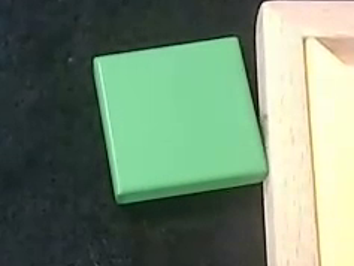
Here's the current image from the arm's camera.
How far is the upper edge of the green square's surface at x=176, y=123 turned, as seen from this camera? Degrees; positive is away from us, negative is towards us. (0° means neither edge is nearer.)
23
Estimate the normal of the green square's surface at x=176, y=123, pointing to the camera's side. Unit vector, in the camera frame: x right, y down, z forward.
x=0.11, y=-0.37, z=-0.92
